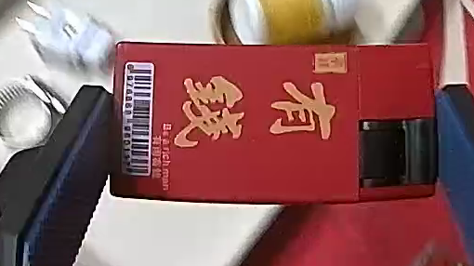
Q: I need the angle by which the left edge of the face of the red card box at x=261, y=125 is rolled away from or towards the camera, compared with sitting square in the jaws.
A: Away by 1°
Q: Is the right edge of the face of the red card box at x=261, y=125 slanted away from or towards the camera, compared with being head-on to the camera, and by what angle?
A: Towards by 1°
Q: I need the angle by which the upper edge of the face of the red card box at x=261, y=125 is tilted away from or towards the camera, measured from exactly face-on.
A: Away by 4°
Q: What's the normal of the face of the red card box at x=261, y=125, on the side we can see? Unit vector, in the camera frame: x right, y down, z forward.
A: x=-0.06, y=-0.06, z=-1.00
